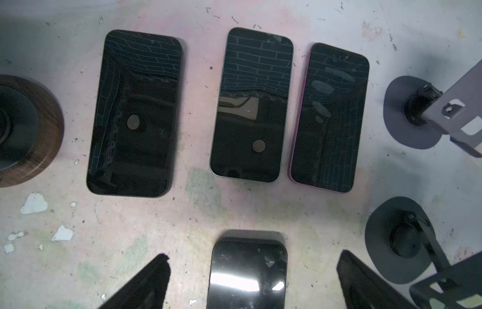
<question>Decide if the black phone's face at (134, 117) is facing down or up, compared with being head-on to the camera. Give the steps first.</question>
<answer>Normal (right, down, forward): x=0.07, y=-0.12, z=-0.99
Result: up</answer>
